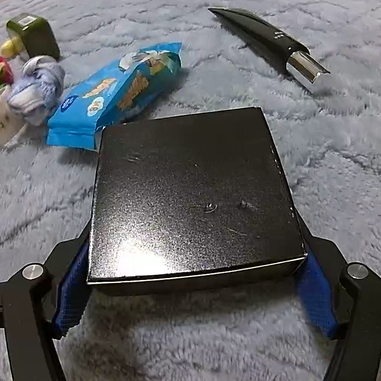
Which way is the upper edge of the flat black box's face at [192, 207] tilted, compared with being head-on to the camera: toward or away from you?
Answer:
Away.
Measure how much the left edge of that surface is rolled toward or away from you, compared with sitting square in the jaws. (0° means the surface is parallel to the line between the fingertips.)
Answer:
4 degrees away.
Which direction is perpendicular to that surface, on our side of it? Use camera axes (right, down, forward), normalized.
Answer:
x=-0.07, y=-0.55, z=-0.83
